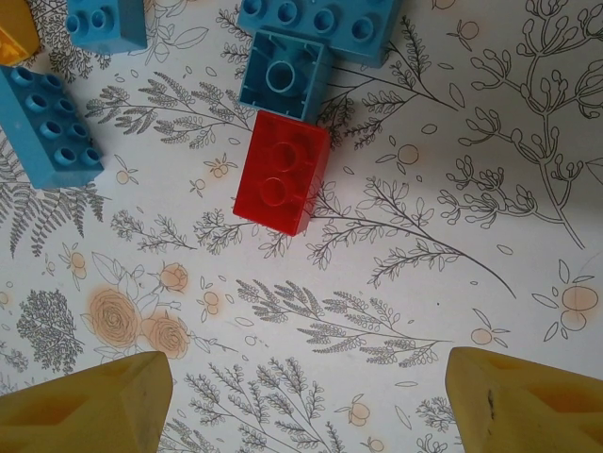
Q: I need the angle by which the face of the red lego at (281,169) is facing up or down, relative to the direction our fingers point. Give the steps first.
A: Normal (right, down, forward): (-0.28, 0.15, -0.95)
Fingers: (0.00, -0.42, 0.91)
Result: 17 degrees up.
